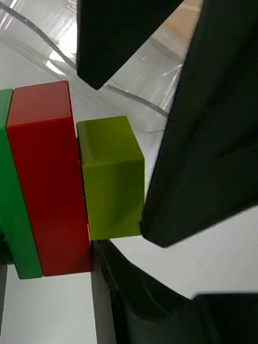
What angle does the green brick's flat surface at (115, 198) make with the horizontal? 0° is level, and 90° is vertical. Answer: 34°
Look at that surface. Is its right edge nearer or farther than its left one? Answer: farther
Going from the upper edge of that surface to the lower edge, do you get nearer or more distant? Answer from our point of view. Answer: more distant
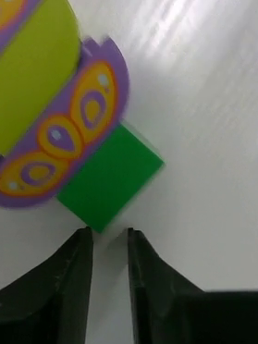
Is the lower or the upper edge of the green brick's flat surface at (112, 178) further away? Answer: the lower edge
